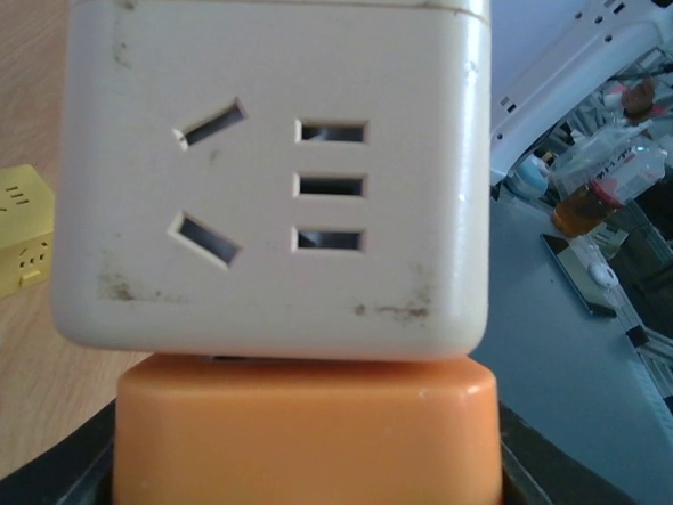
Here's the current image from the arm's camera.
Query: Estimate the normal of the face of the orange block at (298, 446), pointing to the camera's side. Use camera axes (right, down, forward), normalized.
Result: x=0.08, y=-0.02, z=-1.00
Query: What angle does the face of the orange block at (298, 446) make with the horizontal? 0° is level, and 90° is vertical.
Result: 47 degrees
